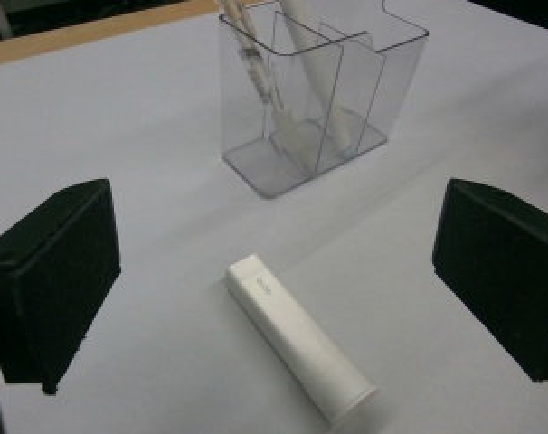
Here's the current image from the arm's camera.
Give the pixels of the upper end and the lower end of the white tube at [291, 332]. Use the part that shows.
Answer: [234, 263] and [355, 410]
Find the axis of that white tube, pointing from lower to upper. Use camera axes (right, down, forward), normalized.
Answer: x=-0.60, y=-0.60, z=0.52
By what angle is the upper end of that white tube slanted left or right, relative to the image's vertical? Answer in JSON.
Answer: {"direction": "left", "degrees": 39}
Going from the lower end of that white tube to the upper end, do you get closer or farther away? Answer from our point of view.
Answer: farther away
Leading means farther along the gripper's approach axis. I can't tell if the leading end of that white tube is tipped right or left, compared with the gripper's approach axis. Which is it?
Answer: left
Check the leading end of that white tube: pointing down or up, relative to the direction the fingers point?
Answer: up
